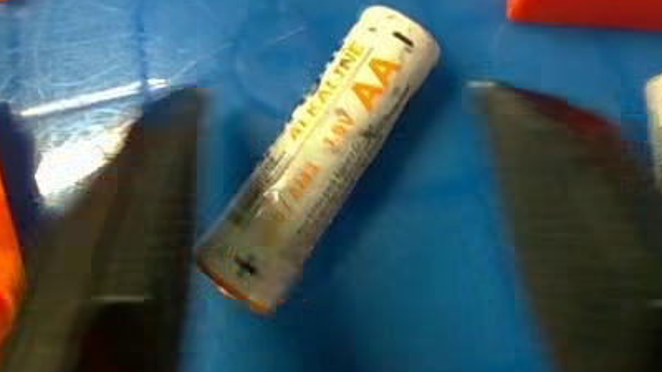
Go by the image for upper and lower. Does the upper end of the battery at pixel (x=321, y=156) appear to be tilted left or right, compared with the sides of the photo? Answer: right
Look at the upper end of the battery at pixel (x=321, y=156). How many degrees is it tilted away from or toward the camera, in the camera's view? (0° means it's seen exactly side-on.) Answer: 7 deg away from the camera
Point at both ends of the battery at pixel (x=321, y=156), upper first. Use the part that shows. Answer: (x=413, y=21) and (x=227, y=295)
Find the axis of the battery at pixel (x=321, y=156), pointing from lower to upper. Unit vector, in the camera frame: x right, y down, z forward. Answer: (0.56, -0.82, 0.09)
